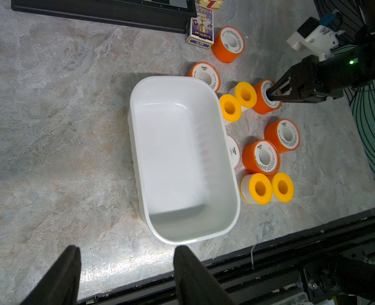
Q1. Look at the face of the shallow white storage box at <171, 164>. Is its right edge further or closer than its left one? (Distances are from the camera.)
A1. further

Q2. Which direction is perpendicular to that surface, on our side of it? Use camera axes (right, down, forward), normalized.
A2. [0.52, -0.18, -0.83]

